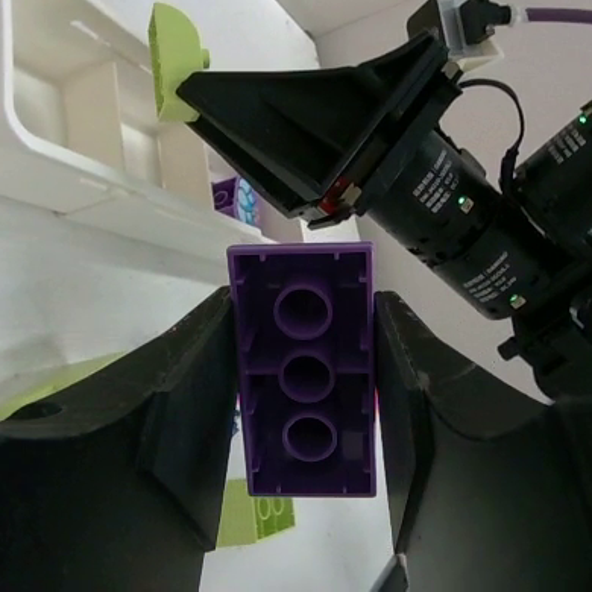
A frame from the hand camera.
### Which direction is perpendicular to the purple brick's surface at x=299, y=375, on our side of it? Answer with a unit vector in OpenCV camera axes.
[-0.15, 0.20, -0.97]

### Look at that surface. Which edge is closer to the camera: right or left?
The right edge

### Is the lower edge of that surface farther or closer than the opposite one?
Farther

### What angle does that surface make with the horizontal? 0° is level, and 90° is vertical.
79°

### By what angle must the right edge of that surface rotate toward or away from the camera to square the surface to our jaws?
Turn it away from the camera by 4°

